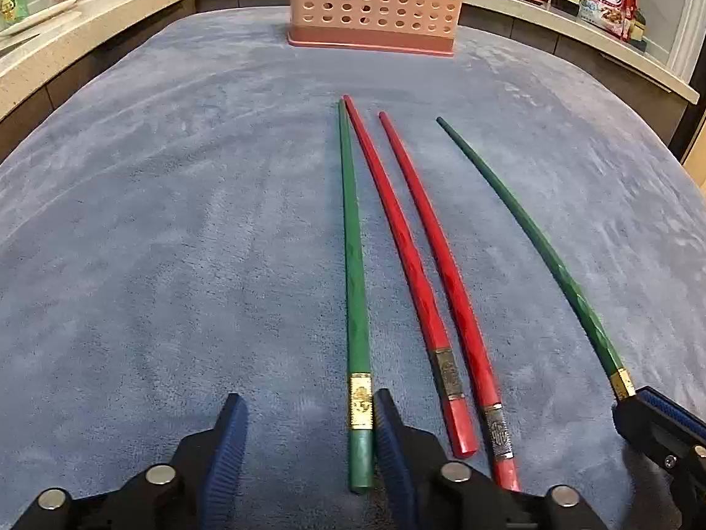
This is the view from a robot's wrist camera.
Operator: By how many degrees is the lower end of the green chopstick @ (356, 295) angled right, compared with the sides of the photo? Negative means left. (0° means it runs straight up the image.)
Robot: 3
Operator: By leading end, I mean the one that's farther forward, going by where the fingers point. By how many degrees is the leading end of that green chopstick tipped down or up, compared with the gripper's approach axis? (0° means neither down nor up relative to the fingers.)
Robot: up by 41 degrees
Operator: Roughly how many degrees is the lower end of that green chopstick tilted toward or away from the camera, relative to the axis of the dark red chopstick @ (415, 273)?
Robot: toward the camera by 1 degree
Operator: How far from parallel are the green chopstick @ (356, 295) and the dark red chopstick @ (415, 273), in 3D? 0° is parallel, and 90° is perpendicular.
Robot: 7 degrees
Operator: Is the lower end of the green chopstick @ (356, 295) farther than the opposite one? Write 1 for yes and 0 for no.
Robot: 0
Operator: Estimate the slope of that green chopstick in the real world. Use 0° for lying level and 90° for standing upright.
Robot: 0 degrees
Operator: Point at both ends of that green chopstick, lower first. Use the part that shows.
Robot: (362, 492) and (340, 99)
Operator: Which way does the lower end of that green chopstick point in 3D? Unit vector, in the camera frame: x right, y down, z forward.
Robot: (0.04, 0.77, -0.64)
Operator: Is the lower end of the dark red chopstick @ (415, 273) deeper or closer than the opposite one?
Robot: closer
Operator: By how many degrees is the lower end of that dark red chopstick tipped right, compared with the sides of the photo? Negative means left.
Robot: 19
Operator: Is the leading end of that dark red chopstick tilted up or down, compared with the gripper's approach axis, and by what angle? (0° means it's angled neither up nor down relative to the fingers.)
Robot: up by 40 degrees
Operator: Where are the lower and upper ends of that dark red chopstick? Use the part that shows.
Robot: (466, 456) and (345, 95)
